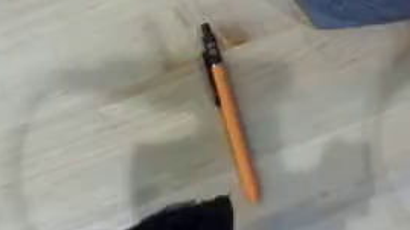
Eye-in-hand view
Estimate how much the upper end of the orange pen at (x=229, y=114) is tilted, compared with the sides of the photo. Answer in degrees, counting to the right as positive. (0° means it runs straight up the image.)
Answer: -17
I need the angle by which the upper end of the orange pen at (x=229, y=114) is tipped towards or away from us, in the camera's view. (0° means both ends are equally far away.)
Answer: 2° towards
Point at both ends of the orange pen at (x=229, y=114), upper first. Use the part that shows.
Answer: (x=202, y=24) and (x=255, y=202)
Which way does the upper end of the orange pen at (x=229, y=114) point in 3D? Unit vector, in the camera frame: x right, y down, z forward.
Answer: (-0.29, -0.96, -0.02)
